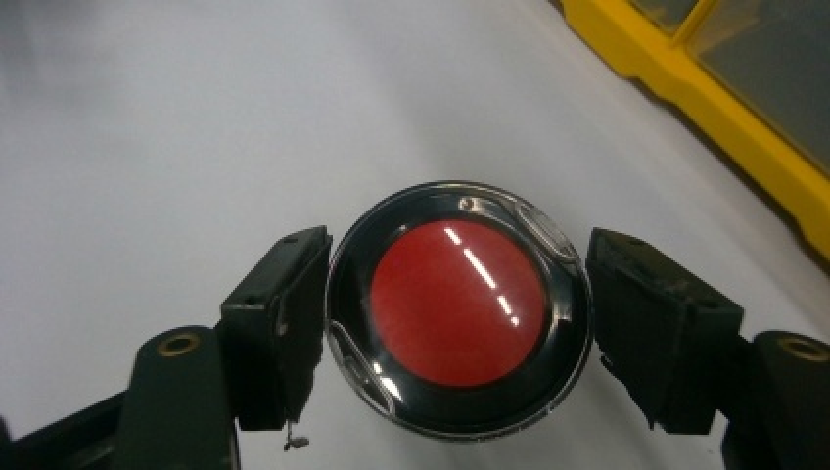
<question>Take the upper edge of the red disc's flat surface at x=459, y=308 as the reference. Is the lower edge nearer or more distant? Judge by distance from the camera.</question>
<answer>nearer</answer>
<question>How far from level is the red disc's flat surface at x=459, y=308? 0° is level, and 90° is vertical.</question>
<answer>4 deg</answer>
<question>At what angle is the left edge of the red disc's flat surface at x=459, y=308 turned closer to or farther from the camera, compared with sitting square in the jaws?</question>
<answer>2 deg farther from the camera</answer>
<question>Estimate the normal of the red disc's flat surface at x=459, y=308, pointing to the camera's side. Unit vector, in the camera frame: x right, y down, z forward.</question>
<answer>(-0.03, -0.47, -0.88)</answer>
